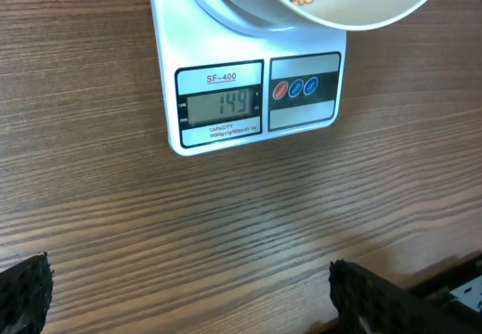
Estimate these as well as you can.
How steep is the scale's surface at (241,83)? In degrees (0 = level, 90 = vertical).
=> 6 degrees
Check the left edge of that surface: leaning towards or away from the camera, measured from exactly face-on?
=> towards the camera
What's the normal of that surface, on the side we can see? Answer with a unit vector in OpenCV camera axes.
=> [0.49, 0.34, -0.80]
